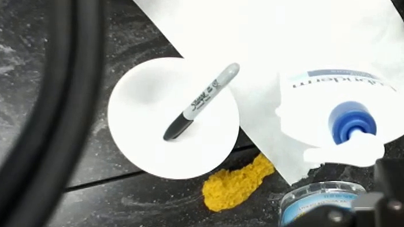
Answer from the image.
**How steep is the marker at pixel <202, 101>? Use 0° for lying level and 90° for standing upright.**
29°

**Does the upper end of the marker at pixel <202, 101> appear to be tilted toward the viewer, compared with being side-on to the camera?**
Yes

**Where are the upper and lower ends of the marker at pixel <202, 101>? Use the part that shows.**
<237, 64> and <165, 140>

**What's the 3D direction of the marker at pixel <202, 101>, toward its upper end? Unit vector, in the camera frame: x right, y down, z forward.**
(0.47, -0.50, -0.73)

